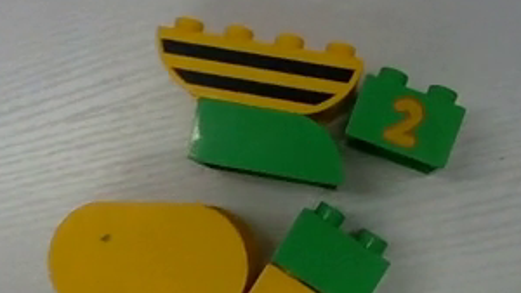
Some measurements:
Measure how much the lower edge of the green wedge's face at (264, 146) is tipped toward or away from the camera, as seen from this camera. 5 deg toward.
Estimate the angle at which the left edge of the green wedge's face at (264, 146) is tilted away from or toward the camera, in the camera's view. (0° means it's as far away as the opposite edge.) 6 deg away.
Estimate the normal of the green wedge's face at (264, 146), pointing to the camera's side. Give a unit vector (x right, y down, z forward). (-0.11, -0.09, -0.99)
